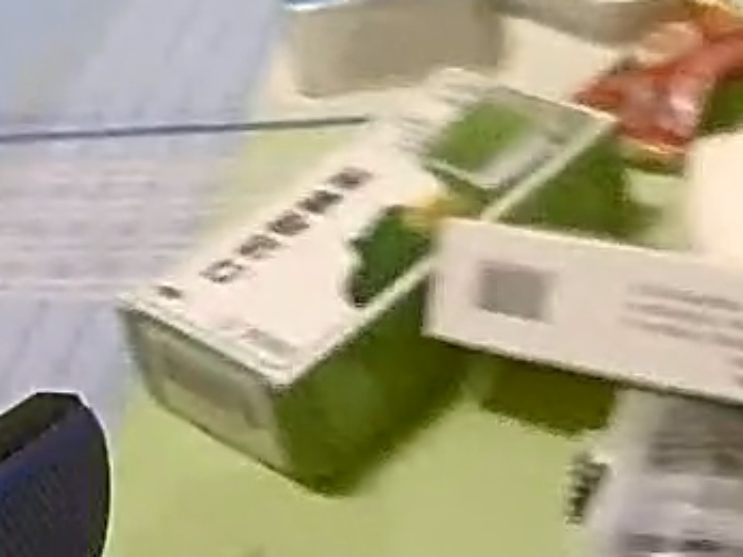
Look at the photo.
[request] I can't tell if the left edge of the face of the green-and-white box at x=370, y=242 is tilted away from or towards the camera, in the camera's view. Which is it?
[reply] away
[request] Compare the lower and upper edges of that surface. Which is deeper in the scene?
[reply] upper
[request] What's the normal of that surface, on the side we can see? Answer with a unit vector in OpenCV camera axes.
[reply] [-0.18, -0.78, -0.60]
